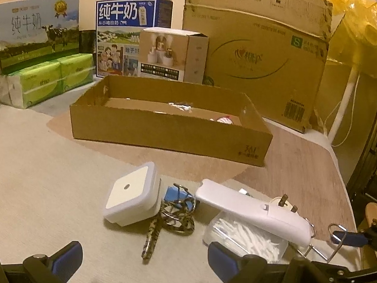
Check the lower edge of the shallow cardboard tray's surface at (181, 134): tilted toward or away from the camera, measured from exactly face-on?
away from the camera

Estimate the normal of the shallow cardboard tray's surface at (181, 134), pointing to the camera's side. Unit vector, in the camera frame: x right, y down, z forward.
(0.00, 0.52, -0.86)

